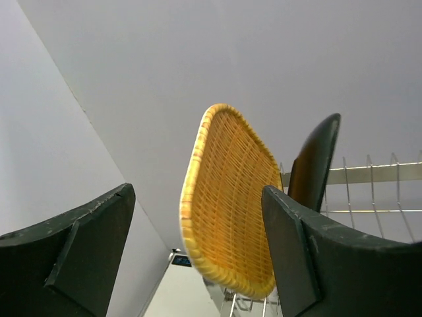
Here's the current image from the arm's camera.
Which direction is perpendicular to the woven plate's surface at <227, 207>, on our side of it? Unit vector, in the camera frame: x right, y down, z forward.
(0.81, -0.20, -0.56)
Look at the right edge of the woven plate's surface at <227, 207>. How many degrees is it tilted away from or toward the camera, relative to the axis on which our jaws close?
53° away.
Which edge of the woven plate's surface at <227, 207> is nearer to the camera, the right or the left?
Left.
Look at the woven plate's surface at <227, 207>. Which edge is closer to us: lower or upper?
Lower.
